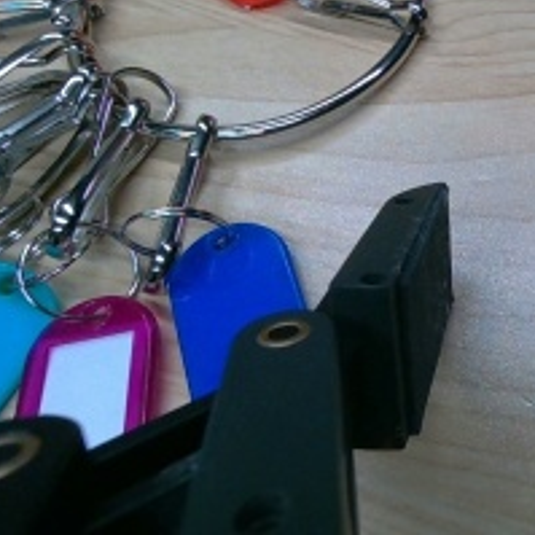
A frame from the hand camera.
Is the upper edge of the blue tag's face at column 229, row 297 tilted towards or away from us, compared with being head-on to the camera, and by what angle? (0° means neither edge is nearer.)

Away from us by 27 deg.

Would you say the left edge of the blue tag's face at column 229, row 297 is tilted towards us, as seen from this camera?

No.

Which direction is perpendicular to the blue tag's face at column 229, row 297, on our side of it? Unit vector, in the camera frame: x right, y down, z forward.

[-0.35, -0.45, -0.82]

